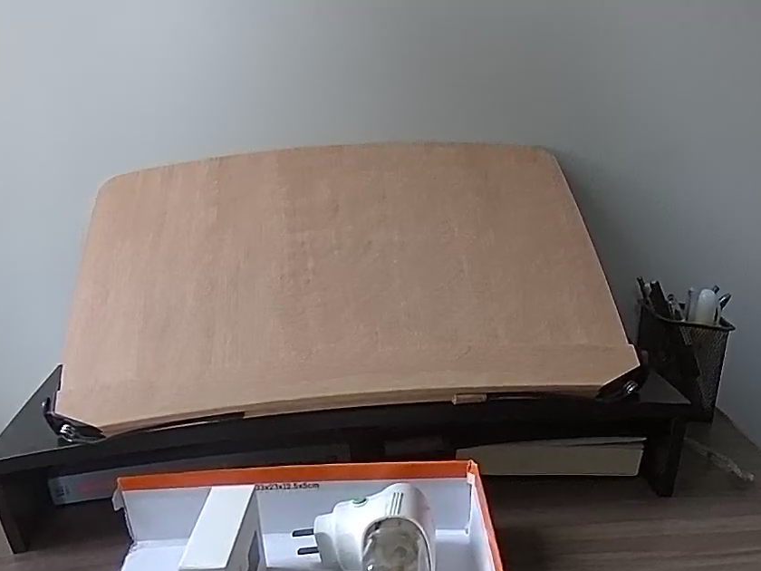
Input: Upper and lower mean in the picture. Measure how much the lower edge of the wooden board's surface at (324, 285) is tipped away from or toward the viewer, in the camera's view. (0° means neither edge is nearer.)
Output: toward by 42°
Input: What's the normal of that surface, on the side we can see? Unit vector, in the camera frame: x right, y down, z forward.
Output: [0.03, -0.67, -0.75]
